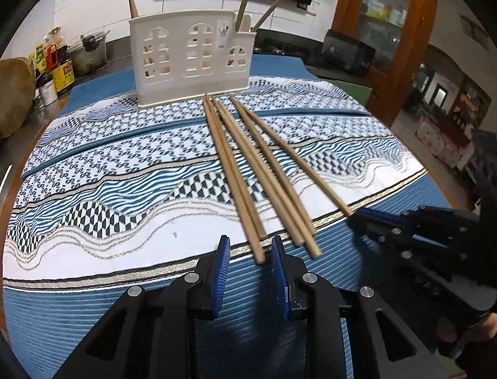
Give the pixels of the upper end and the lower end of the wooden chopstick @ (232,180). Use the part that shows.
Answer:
(206,96) and (261,263)
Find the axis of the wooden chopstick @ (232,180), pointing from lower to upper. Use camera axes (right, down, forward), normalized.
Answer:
x=-0.30, y=-0.78, z=0.55
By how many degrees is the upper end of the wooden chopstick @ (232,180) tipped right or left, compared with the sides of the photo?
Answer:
18 deg left
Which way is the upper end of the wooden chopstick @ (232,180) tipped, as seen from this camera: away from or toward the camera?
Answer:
away
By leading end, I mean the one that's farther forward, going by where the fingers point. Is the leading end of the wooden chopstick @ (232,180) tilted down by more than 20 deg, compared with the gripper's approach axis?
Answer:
no
